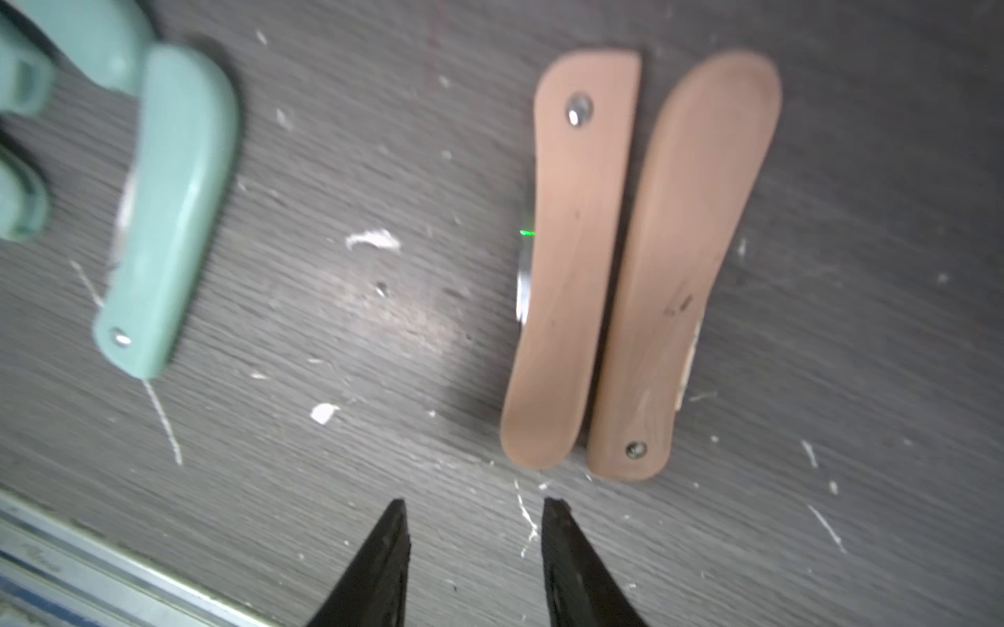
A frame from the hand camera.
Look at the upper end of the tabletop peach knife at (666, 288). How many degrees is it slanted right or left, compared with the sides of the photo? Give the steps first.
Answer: Ends: upper (728, 51); lower (615, 483)
Result: 15 deg right.
